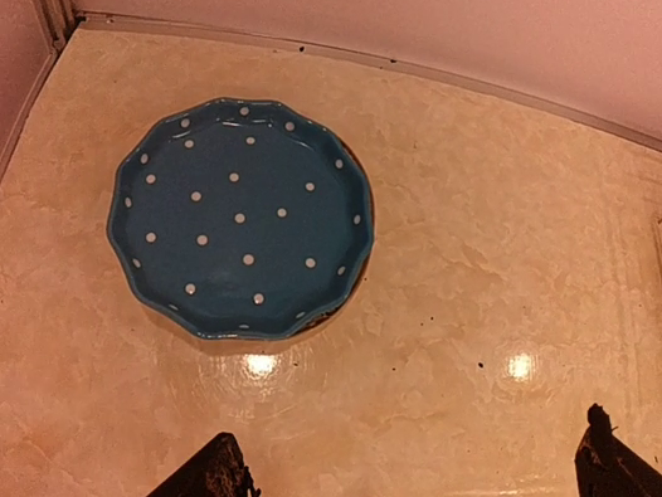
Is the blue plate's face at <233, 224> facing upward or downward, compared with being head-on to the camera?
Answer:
up
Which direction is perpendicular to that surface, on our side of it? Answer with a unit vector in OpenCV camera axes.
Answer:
[0.22, -0.37, -0.90]
